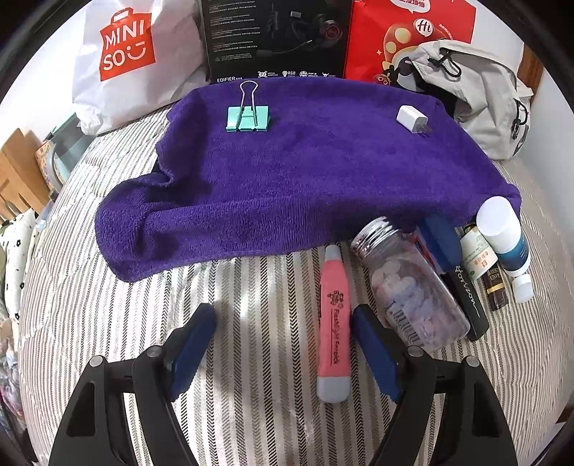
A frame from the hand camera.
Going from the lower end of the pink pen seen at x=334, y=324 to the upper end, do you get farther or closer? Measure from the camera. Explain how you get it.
Ends: upper x=331, y=244; lower x=333, y=403
Axis, lower to upper (right, down, forward): (0.04, -0.84, 0.54)
Result: farther
